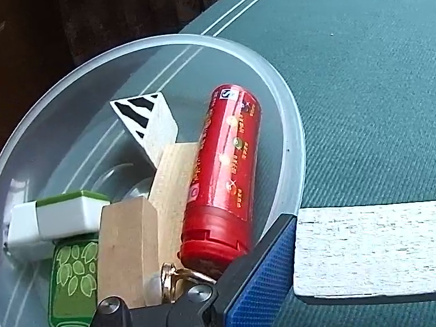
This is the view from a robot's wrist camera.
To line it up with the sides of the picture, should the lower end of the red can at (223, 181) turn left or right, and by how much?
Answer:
turn it 8 deg right
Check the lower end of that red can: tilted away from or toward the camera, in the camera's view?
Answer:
toward the camera
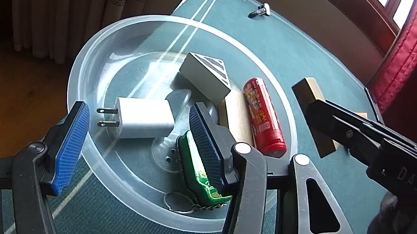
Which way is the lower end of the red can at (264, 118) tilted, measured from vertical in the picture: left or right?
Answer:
right
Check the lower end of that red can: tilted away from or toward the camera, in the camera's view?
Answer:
toward the camera
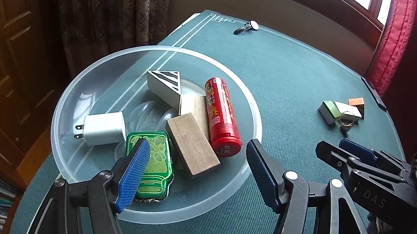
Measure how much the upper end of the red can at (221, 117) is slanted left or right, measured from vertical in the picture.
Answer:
9 deg left
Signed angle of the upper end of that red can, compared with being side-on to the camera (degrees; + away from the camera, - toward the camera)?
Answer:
38
